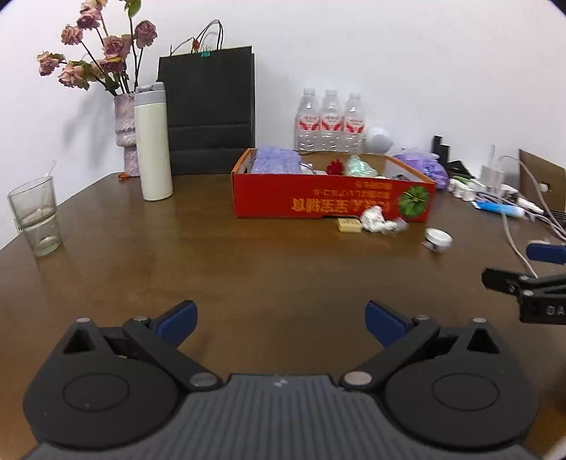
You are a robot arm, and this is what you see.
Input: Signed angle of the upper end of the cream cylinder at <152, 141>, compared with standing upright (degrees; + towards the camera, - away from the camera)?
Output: 0
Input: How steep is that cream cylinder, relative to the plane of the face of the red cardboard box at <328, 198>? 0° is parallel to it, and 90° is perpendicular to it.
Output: 2°
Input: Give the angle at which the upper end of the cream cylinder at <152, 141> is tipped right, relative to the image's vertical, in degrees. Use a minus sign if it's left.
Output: -3
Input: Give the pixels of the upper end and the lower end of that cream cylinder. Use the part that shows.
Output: <151, 82> and <158, 200>
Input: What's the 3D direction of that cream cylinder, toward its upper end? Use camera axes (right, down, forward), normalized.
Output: (0.05, -0.90, -0.44)
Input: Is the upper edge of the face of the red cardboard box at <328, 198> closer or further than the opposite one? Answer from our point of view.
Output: closer
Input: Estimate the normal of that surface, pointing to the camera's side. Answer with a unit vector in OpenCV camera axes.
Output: (0.02, 0.47, -0.88)
